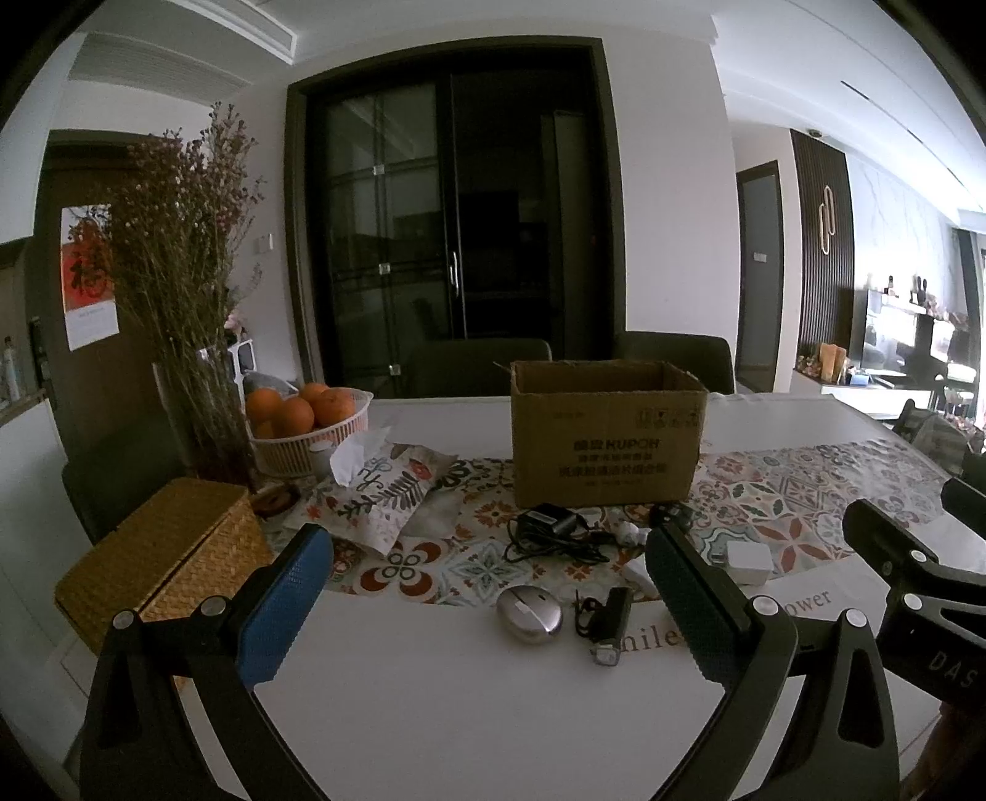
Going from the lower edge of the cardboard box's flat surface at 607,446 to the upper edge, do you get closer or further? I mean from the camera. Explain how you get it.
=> Normal (right, down, forward): (-0.05, 0.36, -0.93)
Result: closer
